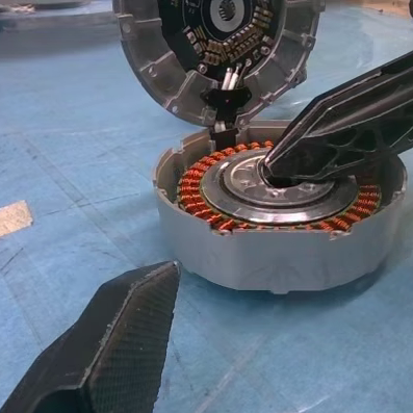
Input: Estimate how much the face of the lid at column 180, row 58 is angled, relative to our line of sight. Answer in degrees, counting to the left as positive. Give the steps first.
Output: Normal (right, down, forward): [0.66, 0.29, -0.70]
Result: -38
